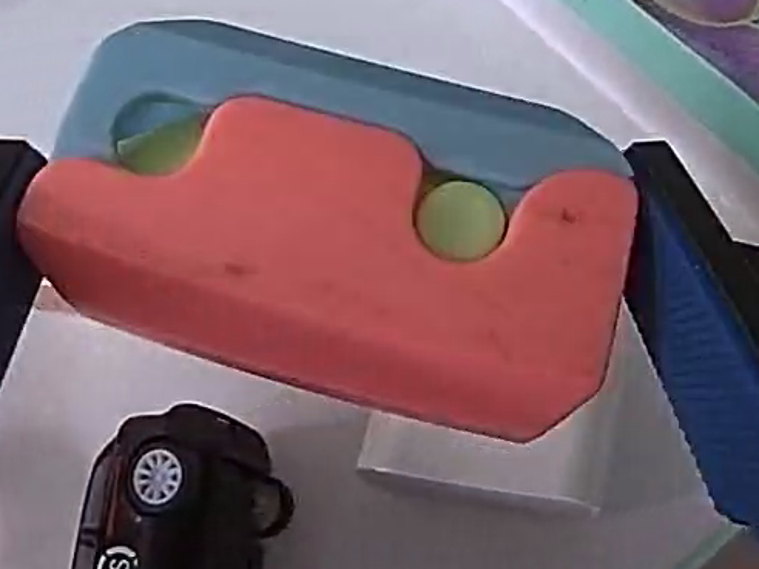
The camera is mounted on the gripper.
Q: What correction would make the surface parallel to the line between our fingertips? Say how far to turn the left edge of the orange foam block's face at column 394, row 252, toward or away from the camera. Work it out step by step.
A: Normal (right, down, forward): (0.03, -0.28, -0.96)
Line between the fingertips: (1.00, -0.01, 0.06)
Result: Turn it toward the camera by 2 degrees
